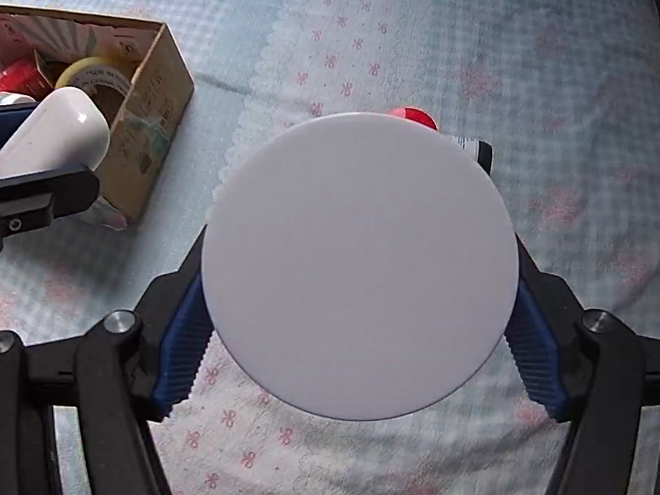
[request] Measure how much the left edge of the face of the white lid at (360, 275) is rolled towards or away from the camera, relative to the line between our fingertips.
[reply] away from the camera by 1°
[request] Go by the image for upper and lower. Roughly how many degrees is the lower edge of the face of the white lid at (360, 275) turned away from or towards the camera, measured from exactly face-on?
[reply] towards the camera by 3°
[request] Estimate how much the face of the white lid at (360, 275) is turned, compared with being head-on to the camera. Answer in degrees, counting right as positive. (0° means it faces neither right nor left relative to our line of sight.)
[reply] 0
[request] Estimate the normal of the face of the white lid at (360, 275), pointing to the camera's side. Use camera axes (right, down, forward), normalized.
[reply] (-0.07, -0.12, -0.99)
